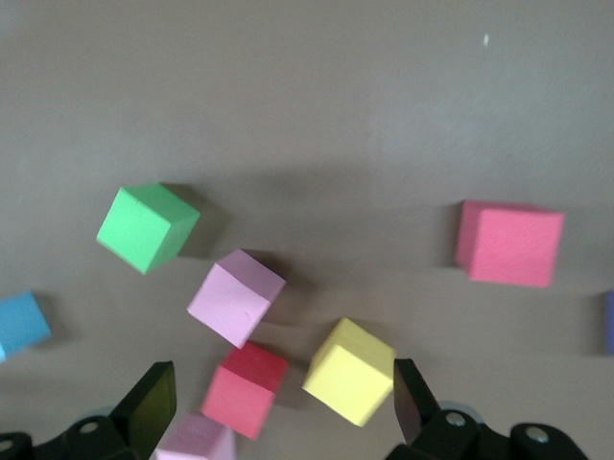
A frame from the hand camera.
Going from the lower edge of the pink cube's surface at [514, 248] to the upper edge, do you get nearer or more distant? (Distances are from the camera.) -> Nearer.
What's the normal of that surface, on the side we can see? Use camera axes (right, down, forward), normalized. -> [-0.18, 0.17, -0.97]
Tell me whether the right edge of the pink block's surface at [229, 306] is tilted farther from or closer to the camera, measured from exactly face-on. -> Closer.
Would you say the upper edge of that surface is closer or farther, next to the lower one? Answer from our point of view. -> Closer.
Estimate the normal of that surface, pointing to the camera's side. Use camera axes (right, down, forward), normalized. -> [-0.19, 0.20, -0.96]
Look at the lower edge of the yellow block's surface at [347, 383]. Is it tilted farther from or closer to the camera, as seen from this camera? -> Farther.
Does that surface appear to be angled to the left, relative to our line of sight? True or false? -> True.
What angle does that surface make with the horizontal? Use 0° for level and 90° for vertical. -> 2°.
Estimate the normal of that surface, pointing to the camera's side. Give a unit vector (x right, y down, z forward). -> [-0.22, 0.19, -0.96]
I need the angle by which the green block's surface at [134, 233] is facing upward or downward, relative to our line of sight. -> 15° down.
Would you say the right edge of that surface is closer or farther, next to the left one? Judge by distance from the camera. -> Closer.
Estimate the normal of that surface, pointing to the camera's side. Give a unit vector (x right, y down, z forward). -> [-0.22, 0.20, -0.96]
